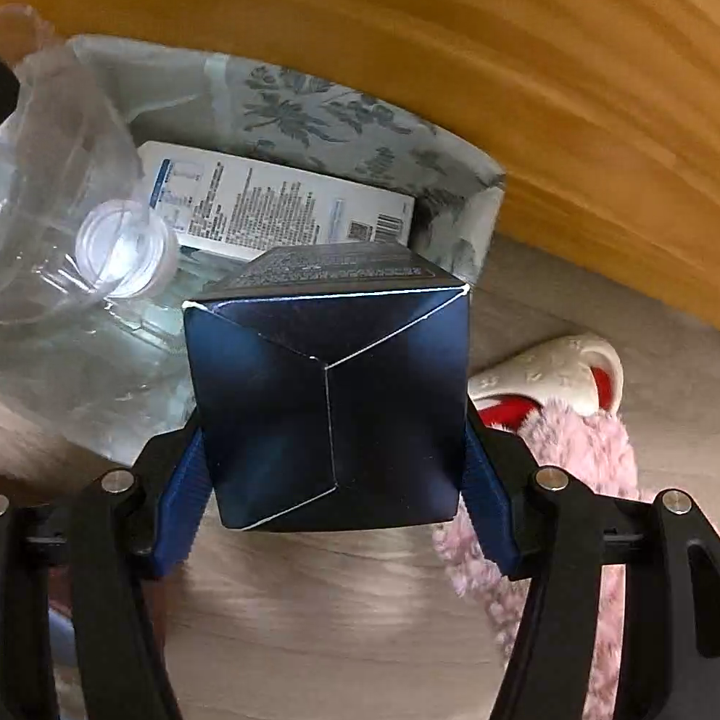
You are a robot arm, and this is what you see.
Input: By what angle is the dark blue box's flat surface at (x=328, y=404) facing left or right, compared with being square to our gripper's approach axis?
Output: 0°.
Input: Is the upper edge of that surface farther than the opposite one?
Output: No.
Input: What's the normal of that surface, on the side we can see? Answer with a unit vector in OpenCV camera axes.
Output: x=0.06, y=0.32, z=-0.94
